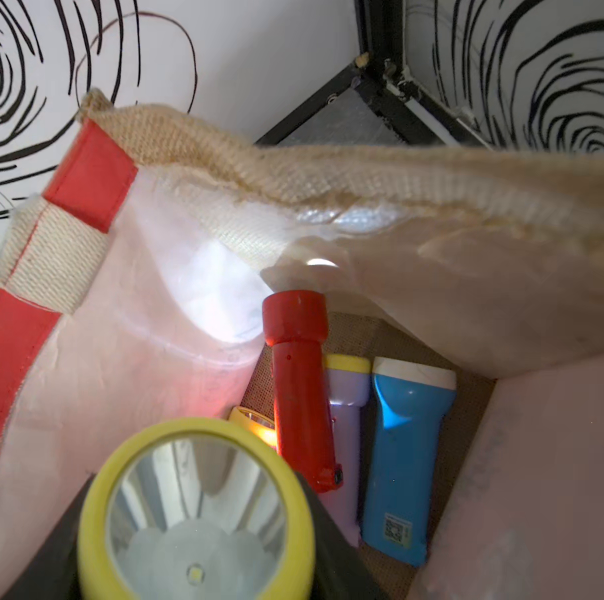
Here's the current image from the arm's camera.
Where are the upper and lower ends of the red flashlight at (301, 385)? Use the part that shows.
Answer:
(292, 290) and (310, 492)
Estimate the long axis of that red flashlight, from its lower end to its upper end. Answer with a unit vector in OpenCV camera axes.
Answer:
x=-0.10, y=-0.96, z=0.26
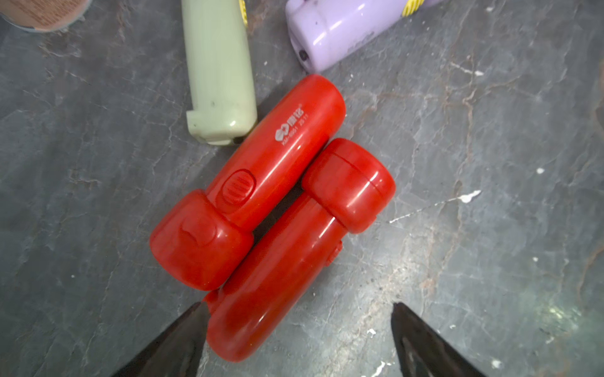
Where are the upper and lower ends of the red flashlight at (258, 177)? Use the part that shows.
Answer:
(335, 87) and (173, 276)
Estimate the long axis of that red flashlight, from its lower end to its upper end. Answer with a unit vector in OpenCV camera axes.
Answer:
x=0.65, y=-0.75, z=0.14
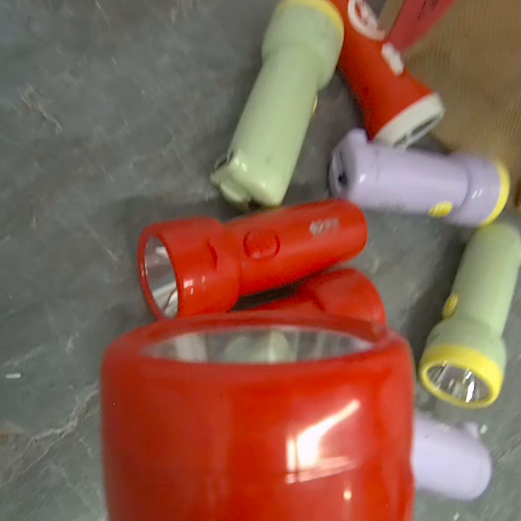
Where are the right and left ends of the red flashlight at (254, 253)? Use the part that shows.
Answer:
(366, 223) and (142, 284)
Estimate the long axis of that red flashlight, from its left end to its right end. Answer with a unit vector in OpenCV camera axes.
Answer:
x=0.80, y=-0.21, z=0.57
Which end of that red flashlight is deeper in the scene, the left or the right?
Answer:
the right end
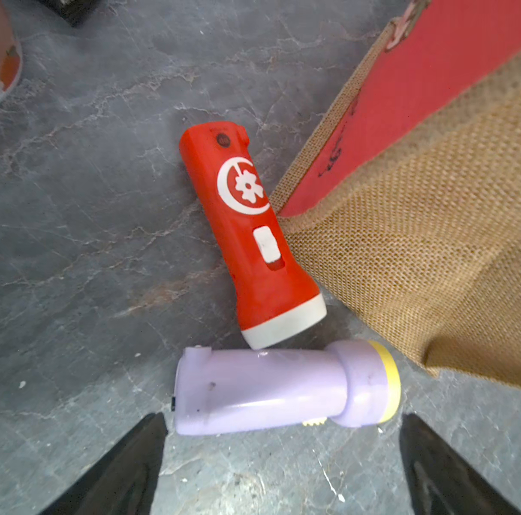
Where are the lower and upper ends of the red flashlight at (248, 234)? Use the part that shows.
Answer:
(289, 336) and (203, 122)
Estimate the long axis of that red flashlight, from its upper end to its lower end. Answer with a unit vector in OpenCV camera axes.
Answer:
x=0.39, y=0.91, z=-0.14
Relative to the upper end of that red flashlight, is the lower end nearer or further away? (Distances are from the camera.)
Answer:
nearer
